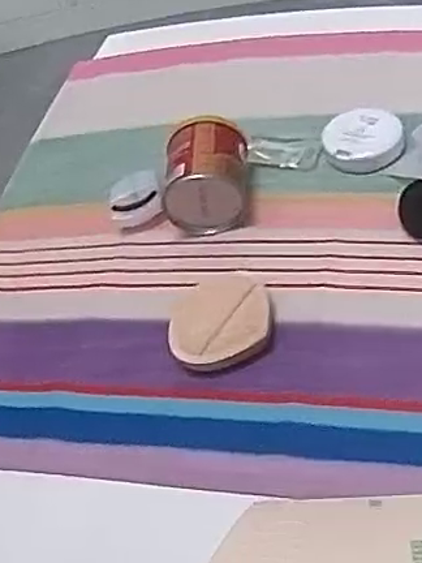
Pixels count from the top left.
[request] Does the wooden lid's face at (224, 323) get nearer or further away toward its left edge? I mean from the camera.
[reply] Further away
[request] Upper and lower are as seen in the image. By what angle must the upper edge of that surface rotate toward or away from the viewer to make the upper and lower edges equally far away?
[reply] Turn it toward the viewer by 41 degrees
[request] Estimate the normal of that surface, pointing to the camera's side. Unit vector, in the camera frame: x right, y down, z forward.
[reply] x=-0.26, y=-0.67, z=-0.69
